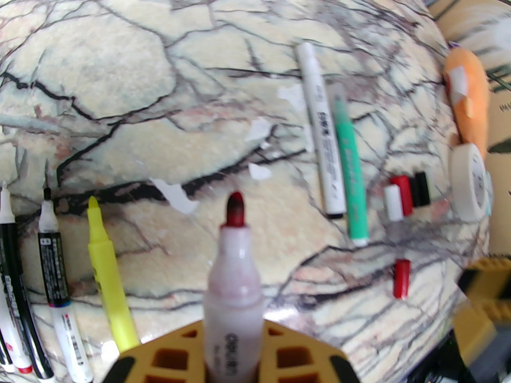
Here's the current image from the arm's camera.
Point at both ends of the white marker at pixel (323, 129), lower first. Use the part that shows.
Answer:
(335, 218) and (303, 42)
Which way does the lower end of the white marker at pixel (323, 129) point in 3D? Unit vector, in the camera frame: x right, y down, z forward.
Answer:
x=0.11, y=0.99, z=-0.07
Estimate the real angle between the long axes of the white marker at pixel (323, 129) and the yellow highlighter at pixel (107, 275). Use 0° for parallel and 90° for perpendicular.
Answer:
6 degrees
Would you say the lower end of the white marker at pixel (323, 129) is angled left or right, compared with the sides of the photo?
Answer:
right
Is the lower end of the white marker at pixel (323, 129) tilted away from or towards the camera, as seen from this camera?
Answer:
towards
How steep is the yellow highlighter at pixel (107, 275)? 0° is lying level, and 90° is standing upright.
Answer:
3 degrees
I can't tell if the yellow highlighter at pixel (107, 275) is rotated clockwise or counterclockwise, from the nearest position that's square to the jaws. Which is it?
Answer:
counterclockwise
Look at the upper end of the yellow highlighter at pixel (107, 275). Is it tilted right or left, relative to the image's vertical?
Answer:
left
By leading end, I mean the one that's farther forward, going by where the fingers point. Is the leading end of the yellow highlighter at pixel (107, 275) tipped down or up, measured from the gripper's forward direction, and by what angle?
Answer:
up by 59 degrees
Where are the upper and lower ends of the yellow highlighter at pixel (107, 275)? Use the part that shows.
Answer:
(91, 196) and (131, 350)
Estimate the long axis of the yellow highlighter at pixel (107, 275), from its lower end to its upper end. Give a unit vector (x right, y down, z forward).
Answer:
x=-0.21, y=-0.98, z=0.07
